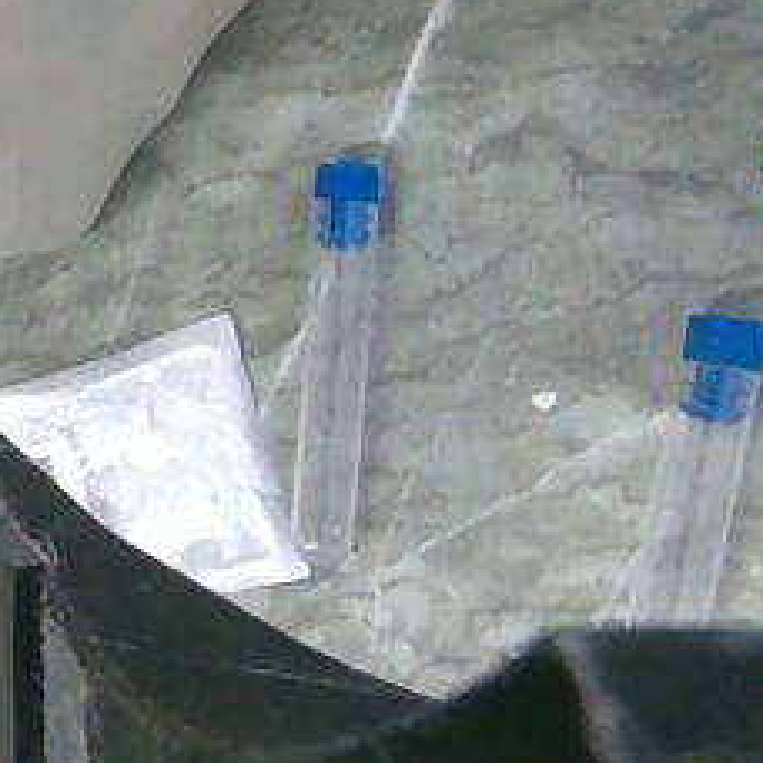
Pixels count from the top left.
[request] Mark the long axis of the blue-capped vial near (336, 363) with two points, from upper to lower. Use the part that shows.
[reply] (352, 158) and (319, 570)
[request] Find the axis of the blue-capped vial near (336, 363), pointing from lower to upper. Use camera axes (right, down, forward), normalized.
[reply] x=0.09, y=-1.00, z=0.02
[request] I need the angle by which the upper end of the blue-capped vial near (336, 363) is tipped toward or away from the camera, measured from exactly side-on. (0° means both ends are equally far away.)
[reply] 2° away from the camera
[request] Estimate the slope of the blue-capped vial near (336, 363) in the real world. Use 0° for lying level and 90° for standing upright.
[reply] 2°
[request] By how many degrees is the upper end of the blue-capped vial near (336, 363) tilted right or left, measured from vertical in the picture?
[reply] 5° right
